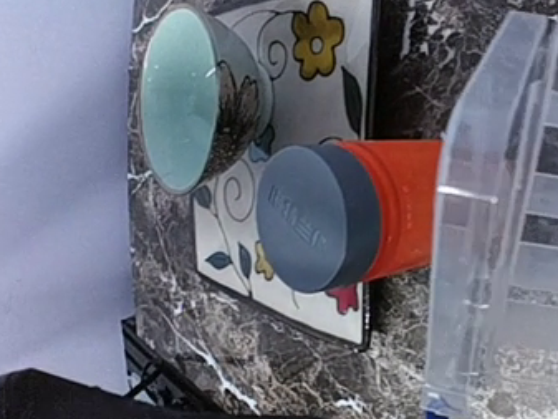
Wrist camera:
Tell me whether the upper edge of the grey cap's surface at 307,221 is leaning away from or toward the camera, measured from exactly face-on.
Toward the camera
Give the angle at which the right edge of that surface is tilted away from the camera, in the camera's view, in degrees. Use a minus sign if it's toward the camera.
-52
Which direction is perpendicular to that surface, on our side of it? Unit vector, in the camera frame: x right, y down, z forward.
x=-0.81, y=0.10, z=-0.58
